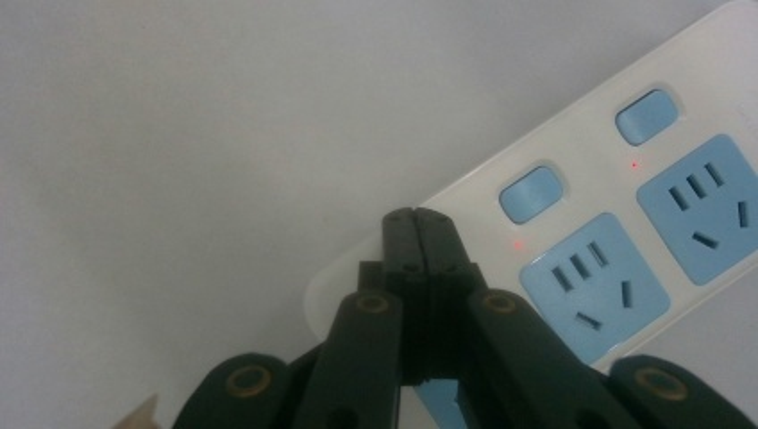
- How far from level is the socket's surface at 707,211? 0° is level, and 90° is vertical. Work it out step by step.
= Normal (right, down, forward): (0.02, -0.03, -1.00)
Up: (0.03, -0.03, -1.00)
Result: 0 degrees
